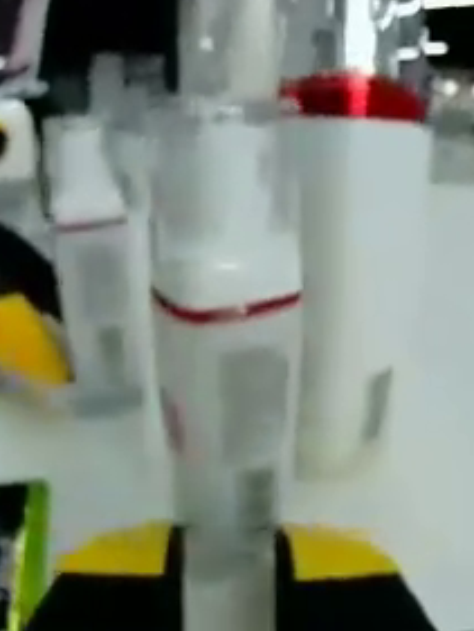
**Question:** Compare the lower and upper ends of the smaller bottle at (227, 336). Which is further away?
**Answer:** lower

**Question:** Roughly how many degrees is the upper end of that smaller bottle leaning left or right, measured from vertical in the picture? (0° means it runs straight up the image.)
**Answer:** left by 2 degrees

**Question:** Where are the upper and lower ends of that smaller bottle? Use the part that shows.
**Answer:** (219, 98) and (237, 573)

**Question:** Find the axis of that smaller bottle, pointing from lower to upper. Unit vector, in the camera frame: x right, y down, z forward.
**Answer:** (-0.03, -0.93, -0.37)

